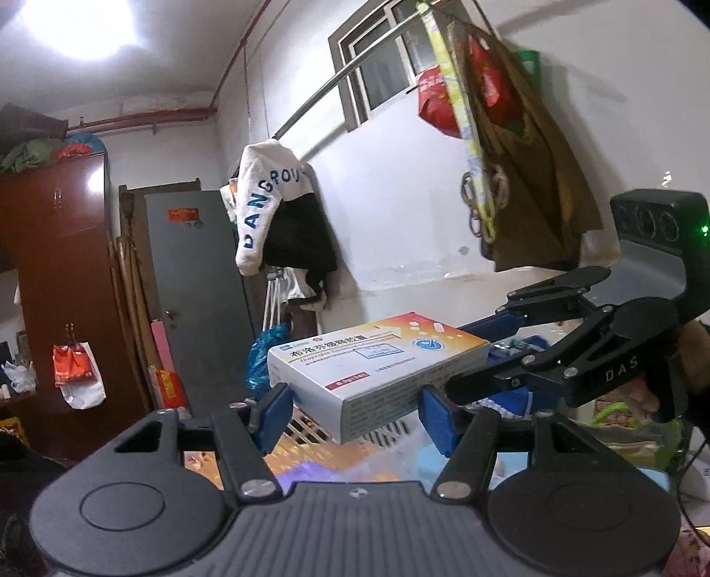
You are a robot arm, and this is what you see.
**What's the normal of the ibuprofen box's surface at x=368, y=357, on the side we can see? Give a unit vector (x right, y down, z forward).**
[0.07, -0.95, -0.30]

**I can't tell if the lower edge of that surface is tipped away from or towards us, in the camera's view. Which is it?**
Towards us.

